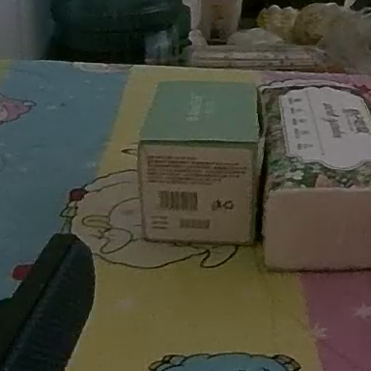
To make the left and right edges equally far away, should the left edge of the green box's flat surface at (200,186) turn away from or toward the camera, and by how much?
turn it toward the camera by 6°

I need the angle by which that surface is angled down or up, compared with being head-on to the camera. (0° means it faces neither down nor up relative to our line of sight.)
down by 29°

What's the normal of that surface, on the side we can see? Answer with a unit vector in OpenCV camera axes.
[-0.11, 0.48, -0.87]

